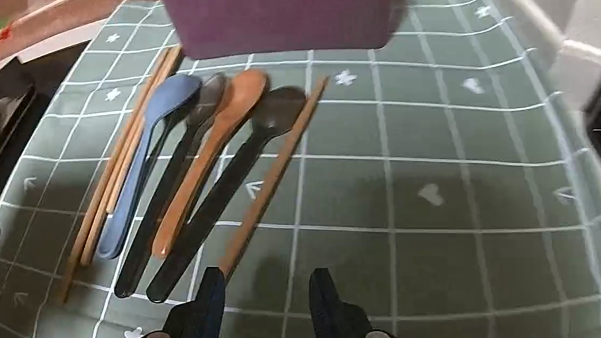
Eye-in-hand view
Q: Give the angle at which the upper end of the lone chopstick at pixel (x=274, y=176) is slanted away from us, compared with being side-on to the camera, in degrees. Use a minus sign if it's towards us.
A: 31
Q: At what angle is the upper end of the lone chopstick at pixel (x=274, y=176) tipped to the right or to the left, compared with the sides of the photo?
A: 27 degrees to the right
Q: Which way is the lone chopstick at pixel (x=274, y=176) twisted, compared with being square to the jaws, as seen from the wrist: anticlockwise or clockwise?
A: clockwise
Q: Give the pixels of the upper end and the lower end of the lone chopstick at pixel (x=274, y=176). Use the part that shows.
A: (x=325, y=76) and (x=222, y=277)
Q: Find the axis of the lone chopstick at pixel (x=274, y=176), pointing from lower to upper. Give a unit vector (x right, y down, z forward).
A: x=0.37, y=-0.78, z=0.50
